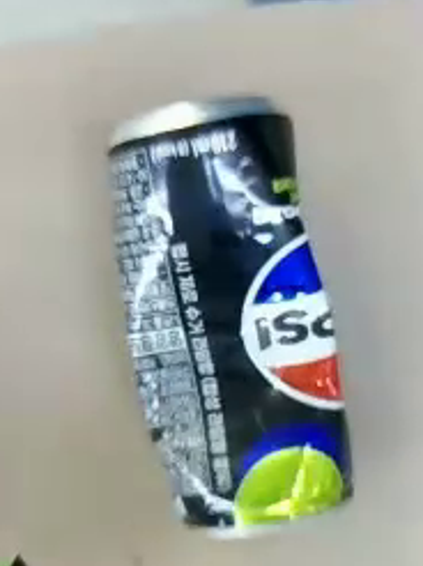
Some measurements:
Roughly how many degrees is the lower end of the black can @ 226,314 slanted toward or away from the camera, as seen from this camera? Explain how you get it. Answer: Ends: lower 261,527; upper 190,100
Axis, upper to lower (right, down, forward): (0.17, 0.99, 0.04)
Result: 5° away
